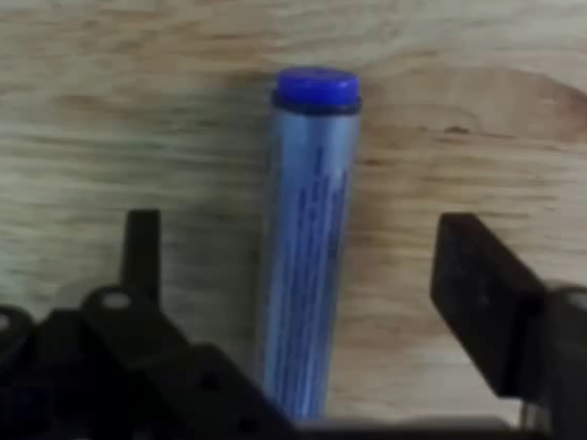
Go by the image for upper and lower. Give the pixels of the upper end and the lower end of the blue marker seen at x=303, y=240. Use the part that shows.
x=316, y=67 and x=289, y=419
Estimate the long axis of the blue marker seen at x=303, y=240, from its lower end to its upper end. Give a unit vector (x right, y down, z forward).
(0.07, -0.93, -0.36)
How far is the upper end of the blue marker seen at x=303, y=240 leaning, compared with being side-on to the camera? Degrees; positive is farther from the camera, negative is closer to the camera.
-24
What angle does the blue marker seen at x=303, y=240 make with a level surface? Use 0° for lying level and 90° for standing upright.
0°.
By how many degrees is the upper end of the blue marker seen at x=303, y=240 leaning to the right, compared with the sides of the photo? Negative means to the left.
4
